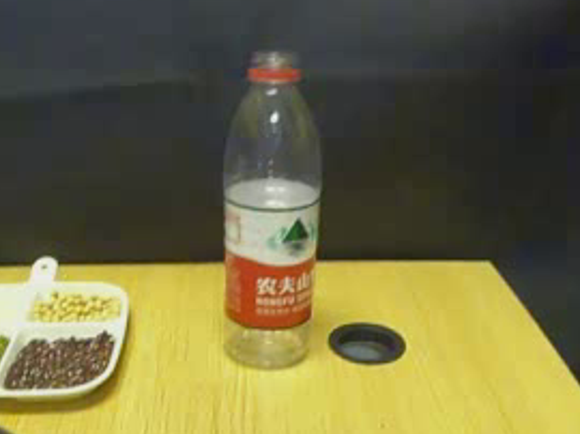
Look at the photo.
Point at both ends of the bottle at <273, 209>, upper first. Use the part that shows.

<270, 52> and <269, 367>

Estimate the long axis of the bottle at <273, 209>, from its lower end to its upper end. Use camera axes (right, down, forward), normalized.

[0.02, -0.99, -0.16]

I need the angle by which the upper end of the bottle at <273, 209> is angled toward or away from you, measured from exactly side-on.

Toward by 9 deg.

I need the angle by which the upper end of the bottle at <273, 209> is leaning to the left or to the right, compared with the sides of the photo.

0 deg.

